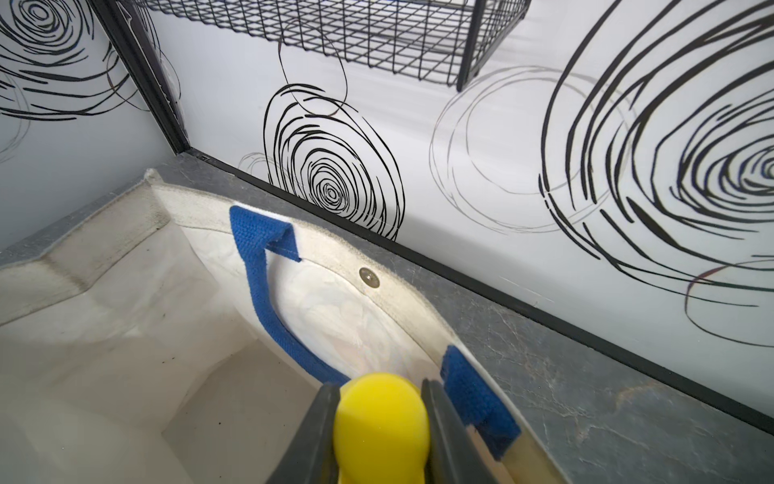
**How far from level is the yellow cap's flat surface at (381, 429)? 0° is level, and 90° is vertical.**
2°

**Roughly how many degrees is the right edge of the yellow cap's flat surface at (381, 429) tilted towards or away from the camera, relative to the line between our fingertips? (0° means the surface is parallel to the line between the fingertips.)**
2° away

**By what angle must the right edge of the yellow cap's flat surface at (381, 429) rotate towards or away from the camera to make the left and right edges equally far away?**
turn it 2° towards the camera

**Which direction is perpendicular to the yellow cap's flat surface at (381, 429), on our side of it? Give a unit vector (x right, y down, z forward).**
x=0.06, y=-0.64, z=-0.77

